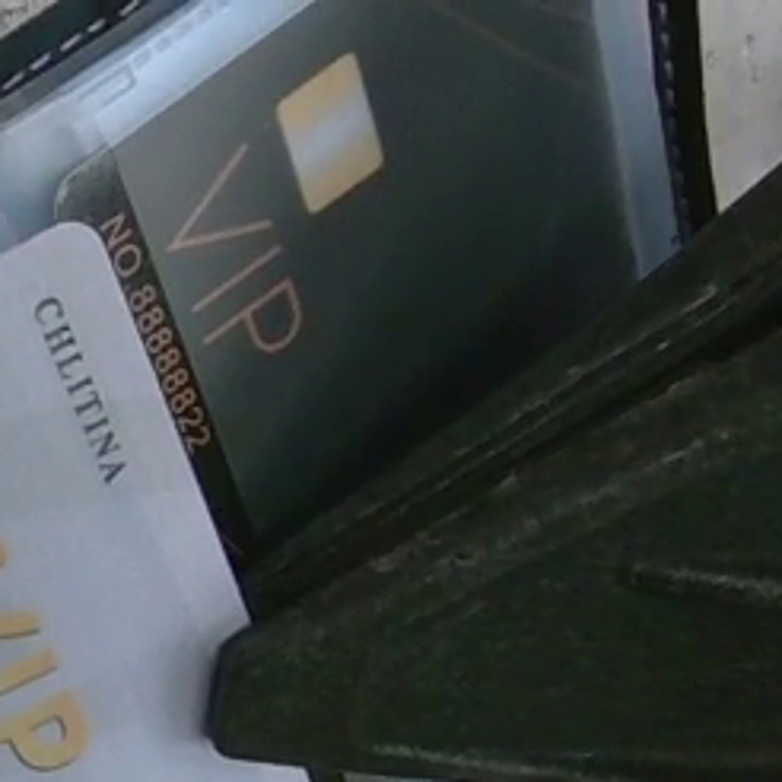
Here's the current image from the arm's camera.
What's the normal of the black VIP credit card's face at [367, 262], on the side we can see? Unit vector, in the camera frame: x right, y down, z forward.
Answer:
(0.68, 0.16, -0.71)
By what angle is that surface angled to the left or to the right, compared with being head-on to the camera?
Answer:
43° right.
